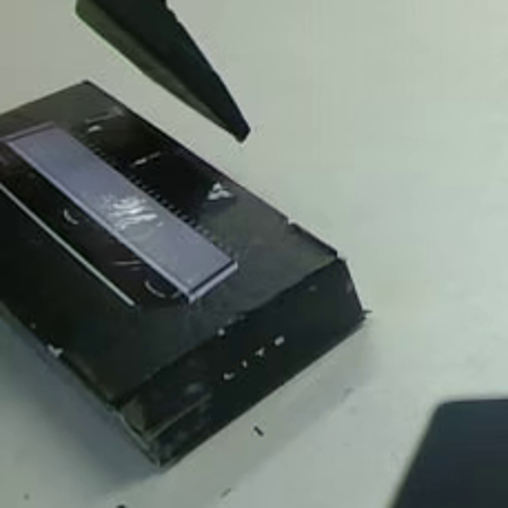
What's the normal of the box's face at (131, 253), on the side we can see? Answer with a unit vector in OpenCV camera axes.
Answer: (-0.26, -0.69, -0.68)
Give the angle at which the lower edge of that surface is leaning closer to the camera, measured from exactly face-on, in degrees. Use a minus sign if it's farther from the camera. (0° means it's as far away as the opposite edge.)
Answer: 47
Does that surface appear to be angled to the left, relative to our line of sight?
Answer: Yep.
